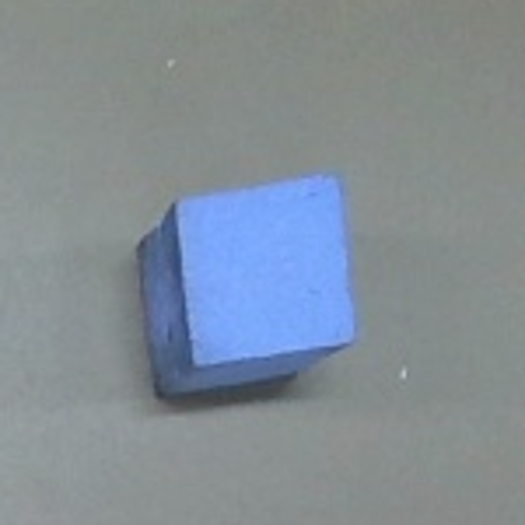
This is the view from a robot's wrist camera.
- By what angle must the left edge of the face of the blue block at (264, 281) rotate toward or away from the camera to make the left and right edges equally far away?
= turn it 15° away from the camera
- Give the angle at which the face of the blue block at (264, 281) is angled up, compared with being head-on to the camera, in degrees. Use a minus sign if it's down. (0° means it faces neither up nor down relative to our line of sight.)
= 7
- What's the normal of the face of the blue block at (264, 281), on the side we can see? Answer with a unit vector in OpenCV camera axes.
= [0.25, -0.12, -0.96]
